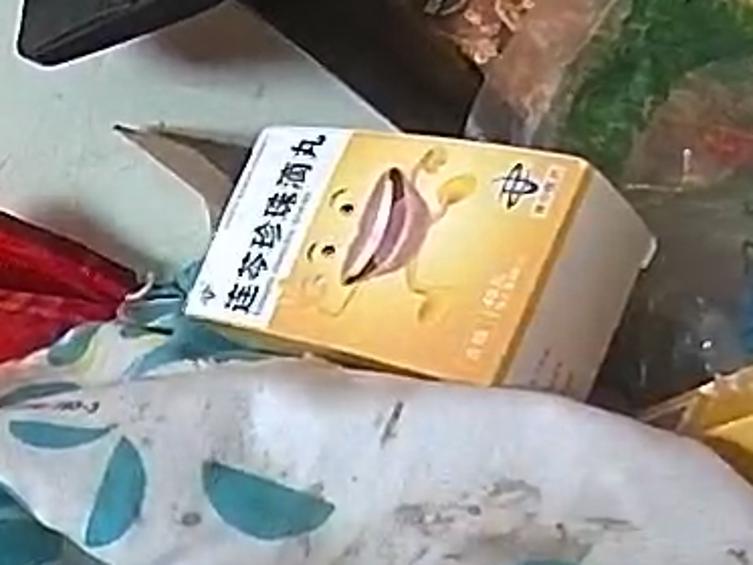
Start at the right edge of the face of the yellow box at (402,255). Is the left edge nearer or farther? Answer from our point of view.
farther

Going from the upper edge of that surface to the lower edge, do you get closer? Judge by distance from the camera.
yes

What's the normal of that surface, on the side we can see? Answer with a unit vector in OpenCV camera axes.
x=-0.56, y=-0.44, z=-0.70

